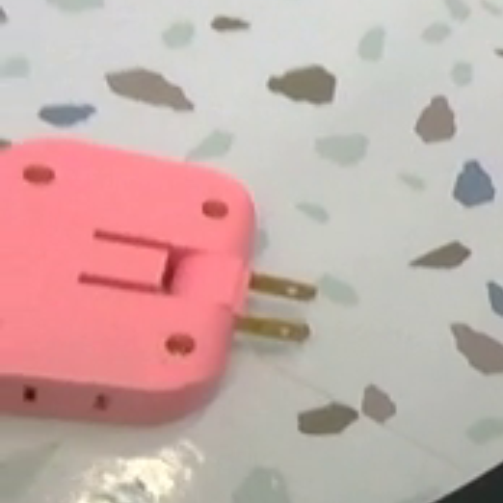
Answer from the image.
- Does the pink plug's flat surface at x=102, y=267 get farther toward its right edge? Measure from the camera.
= yes
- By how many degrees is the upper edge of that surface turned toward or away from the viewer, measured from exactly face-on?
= away by 34°
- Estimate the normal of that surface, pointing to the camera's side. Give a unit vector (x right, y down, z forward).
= (0.21, -0.56, -0.80)
